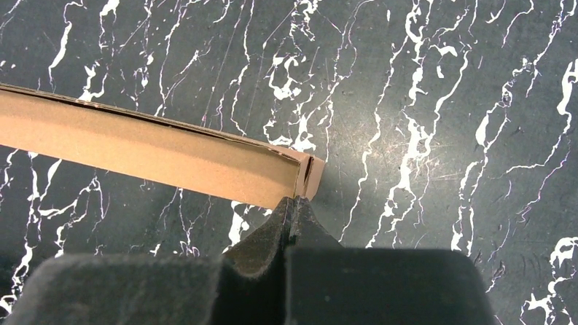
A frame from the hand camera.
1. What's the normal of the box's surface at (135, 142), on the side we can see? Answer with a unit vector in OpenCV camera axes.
x=-0.16, y=0.16, z=-0.97
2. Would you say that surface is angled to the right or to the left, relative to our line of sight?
left
